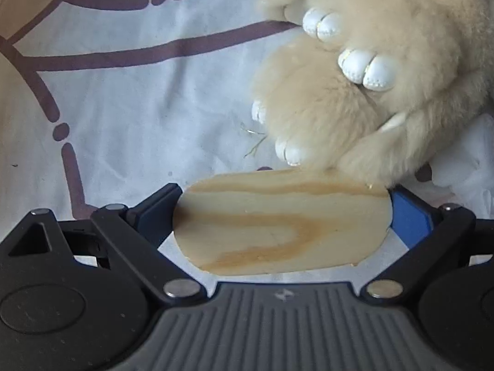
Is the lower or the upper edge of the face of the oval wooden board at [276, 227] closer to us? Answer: Upper.
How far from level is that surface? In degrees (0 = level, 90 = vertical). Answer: 17 deg.
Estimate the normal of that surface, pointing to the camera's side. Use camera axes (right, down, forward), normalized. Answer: (-0.10, 0.26, -0.96)
